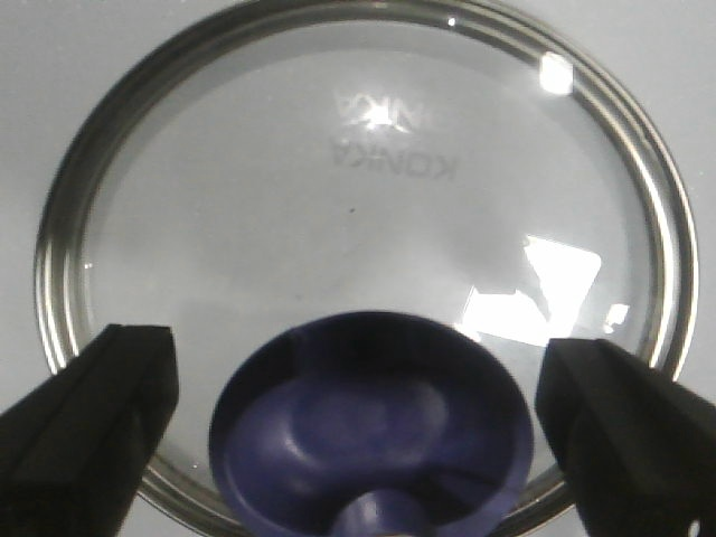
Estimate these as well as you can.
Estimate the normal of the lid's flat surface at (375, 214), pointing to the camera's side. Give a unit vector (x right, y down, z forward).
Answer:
(0.01, 0.37, -0.93)
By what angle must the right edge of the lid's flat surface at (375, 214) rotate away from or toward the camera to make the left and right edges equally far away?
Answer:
Turn it 2 degrees toward the camera.
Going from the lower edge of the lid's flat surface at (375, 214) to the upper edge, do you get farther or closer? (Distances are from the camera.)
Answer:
Closer.
